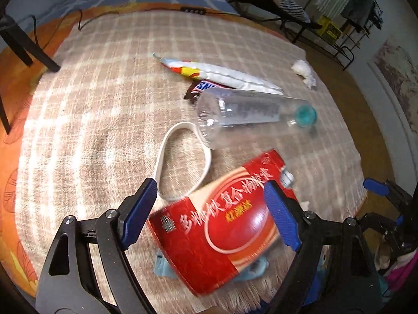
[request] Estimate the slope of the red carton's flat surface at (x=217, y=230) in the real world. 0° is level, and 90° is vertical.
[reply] 8 degrees
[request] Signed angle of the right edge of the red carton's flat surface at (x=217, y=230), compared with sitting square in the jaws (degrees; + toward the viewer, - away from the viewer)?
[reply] -15
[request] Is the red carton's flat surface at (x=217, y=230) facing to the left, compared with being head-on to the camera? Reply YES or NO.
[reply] NO
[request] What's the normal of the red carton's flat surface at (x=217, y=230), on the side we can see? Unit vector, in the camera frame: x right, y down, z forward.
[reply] (0.27, -0.45, -0.85)
